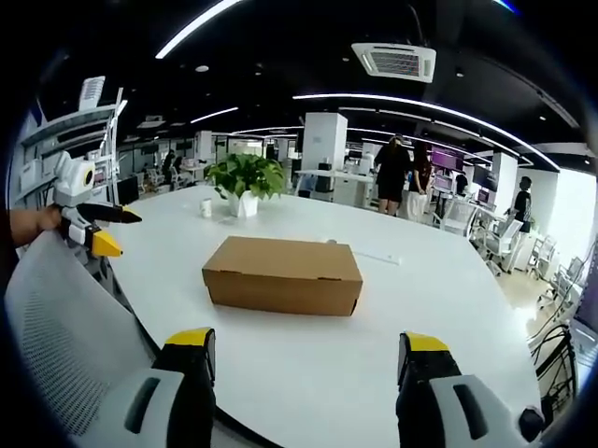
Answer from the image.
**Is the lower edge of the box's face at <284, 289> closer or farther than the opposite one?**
farther

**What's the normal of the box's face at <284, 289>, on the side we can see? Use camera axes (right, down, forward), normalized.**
[-0.05, 0.35, -0.93]

